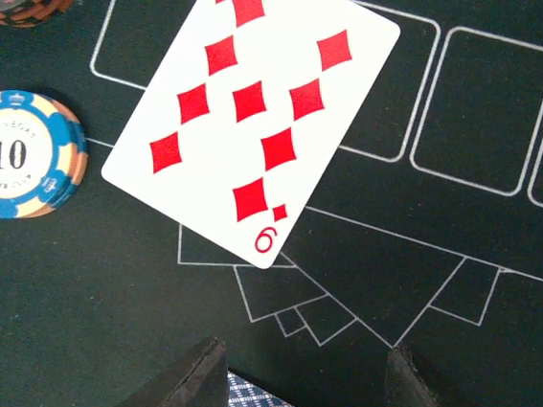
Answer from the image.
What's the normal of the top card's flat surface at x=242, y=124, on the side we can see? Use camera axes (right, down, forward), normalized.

x=-0.16, y=-0.13, z=-0.98

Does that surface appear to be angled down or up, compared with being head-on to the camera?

Up.

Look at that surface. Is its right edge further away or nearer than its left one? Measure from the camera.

Nearer.

